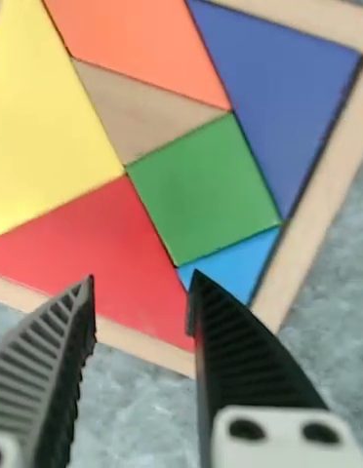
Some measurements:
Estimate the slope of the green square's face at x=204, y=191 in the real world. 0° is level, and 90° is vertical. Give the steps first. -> Normal (right, down, forward): (-0.08, 0.27, -0.96)
Up: (-0.07, 0.28, -0.96)
Result: 1°.
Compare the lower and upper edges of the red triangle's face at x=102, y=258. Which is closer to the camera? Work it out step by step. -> Normal (right, down, forward): (-0.11, 0.23, -0.97)
Result: The upper edge.
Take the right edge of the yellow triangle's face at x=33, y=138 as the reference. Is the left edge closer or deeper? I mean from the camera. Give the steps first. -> Normal (right, down, forward): (-0.09, 0.28, -0.96)
Result: Deeper.
